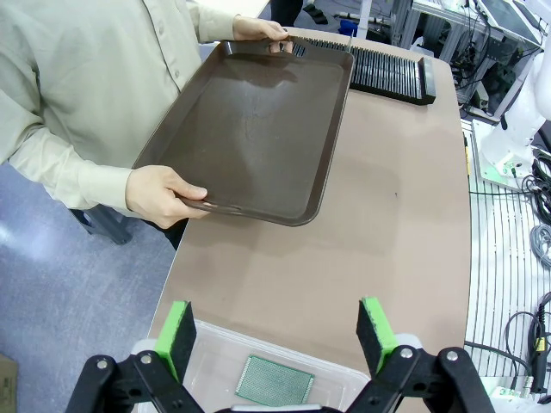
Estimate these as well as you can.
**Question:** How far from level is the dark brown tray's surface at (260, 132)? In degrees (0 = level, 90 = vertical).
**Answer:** 5°

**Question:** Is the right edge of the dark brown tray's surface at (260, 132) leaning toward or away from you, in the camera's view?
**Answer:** Toward

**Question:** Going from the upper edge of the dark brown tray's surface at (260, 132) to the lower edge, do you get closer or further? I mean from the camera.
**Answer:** Closer

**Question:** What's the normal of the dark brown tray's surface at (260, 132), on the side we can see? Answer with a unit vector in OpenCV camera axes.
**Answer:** x=-0.10, y=-0.48, z=-0.87

